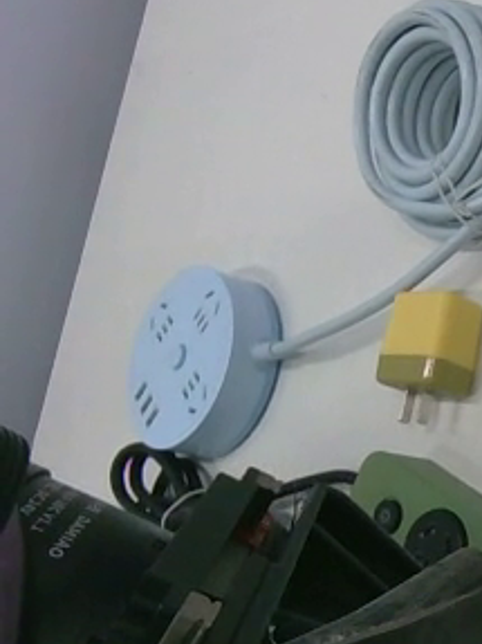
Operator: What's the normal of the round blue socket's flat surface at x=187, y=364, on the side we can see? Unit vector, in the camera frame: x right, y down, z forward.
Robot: [-0.83, -0.28, -0.49]
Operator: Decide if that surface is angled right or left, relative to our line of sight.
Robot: left
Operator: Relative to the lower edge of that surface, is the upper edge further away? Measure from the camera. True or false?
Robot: true
